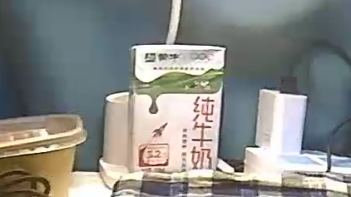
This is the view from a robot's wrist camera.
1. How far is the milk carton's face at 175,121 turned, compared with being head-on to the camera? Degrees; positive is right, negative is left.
8
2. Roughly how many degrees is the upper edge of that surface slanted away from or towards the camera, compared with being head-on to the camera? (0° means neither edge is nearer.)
7 deg towards
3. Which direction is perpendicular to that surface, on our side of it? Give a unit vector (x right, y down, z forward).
[0.14, 0.08, -0.99]
